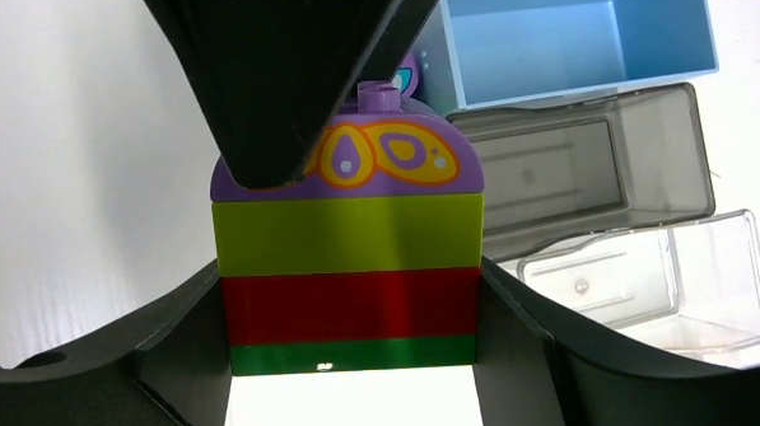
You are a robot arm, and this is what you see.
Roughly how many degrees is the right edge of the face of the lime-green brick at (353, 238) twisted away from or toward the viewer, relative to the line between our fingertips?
away from the viewer by 3 deg
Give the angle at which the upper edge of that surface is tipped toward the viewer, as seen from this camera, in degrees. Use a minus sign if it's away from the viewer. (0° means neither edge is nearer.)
23
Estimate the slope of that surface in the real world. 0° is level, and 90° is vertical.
22 deg
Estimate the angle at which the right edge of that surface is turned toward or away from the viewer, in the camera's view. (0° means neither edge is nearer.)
away from the viewer by 3 deg
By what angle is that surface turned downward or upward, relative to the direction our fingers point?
upward by 31 deg
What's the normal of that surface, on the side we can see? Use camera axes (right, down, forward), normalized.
[0.10, 0.35, -0.93]
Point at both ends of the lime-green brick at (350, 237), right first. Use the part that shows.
(484, 226) and (214, 247)
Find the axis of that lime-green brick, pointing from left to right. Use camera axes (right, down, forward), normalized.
[0.99, -0.08, 0.08]
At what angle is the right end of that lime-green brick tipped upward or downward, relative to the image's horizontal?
upward by 4 deg
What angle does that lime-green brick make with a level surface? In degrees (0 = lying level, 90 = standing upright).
10 deg
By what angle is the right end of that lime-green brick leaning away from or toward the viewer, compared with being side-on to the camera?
away from the viewer by 1 deg
